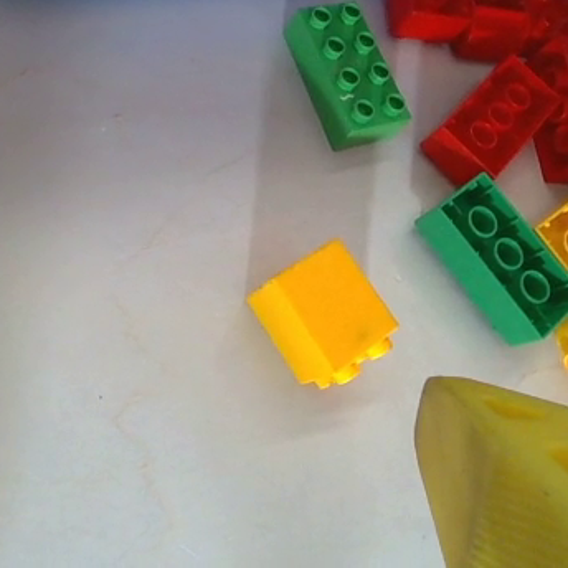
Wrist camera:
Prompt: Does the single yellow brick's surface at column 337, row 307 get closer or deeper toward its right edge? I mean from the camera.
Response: Deeper

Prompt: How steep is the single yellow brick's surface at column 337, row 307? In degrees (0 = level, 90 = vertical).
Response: 1°

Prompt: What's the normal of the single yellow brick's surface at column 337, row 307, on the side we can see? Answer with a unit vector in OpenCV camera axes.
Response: x=0.34, y=-0.24, z=-0.91

